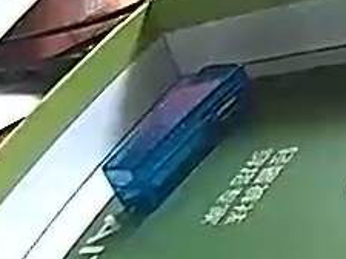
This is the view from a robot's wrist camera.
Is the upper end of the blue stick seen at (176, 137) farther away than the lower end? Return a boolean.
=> True
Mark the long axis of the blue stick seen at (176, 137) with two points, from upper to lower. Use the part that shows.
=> (241, 65) and (115, 211)
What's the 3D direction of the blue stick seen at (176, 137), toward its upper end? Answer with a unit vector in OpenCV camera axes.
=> x=0.63, y=-0.66, z=0.41
